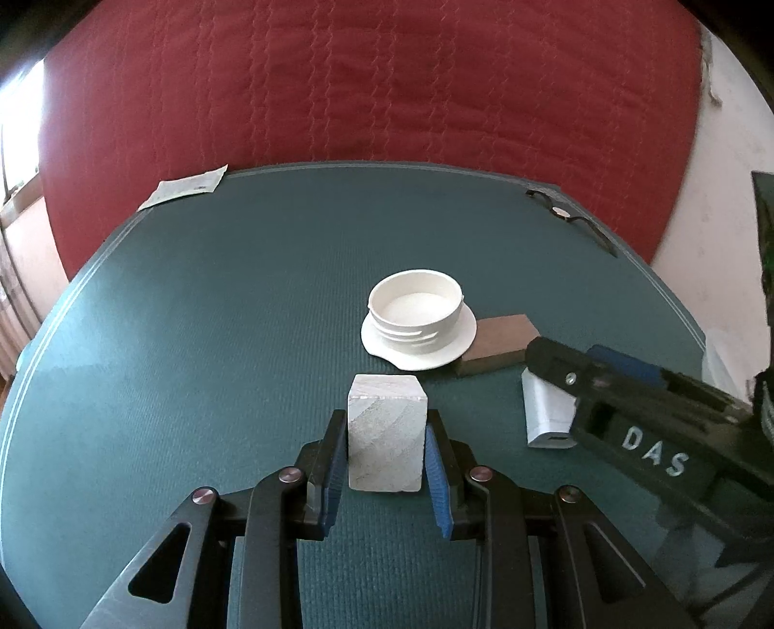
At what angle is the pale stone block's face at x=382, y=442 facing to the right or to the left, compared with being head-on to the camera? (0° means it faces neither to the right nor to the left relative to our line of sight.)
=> Right by 2°
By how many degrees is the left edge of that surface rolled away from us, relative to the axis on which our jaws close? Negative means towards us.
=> -3
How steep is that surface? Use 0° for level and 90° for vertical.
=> 46°
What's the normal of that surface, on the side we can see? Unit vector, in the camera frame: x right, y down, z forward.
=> [0.05, -0.01, -1.00]
